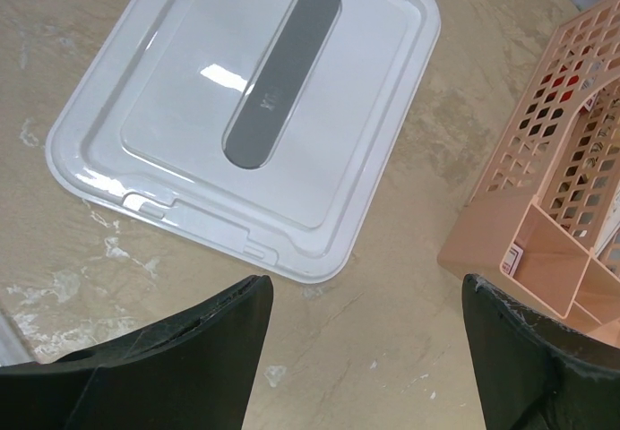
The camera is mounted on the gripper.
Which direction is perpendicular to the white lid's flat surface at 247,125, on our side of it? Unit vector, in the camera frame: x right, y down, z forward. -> (0.24, -0.05, -0.97)
